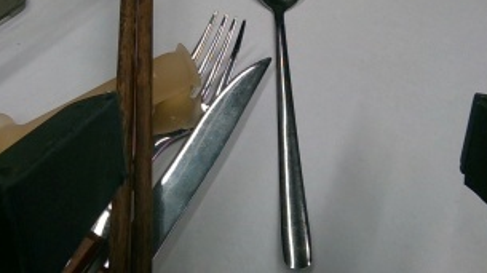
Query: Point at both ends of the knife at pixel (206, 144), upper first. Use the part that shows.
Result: (262, 54) and (141, 247)
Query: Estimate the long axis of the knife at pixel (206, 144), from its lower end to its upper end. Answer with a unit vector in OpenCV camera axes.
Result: [0.43, -0.77, 0.47]
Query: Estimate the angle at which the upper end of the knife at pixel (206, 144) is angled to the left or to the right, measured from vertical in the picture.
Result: To the right by 32 degrees.
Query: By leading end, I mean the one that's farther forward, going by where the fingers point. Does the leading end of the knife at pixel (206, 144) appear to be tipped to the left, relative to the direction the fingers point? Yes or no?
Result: No.
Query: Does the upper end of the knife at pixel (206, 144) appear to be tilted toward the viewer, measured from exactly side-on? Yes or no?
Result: No.
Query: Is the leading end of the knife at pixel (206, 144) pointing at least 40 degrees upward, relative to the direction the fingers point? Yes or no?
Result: No.
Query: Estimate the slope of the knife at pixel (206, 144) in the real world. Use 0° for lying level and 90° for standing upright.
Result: 0 degrees.
